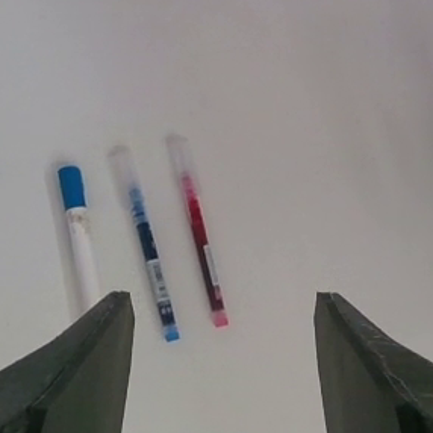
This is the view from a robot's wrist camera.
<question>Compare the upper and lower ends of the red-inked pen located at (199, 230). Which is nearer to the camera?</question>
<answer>The lower end.</answer>
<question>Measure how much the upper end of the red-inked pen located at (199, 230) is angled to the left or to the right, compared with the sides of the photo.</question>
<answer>To the left by 13°.</answer>
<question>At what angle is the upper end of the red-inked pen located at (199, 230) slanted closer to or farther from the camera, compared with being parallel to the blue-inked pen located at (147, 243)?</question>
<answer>0°.</answer>
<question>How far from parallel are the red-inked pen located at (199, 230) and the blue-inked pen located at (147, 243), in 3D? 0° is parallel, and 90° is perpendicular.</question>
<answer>4°.</answer>
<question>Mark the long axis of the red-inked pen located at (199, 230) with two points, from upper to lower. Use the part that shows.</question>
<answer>(176, 134) and (222, 326)</answer>
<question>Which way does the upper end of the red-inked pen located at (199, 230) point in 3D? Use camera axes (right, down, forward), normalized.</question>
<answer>(-0.23, -0.93, 0.29)</answer>
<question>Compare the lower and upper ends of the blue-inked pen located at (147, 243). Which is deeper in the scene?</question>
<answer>The upper end.</answer>
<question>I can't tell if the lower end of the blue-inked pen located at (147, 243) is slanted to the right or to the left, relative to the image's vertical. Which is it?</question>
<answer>To the right.</answer>
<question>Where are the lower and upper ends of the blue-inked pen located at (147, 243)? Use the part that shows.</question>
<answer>(174, 340) and (119, 146)</answer>
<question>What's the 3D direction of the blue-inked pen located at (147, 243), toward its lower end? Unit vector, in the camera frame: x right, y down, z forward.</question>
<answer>(0.29, 0.91, -0.29)</answer>
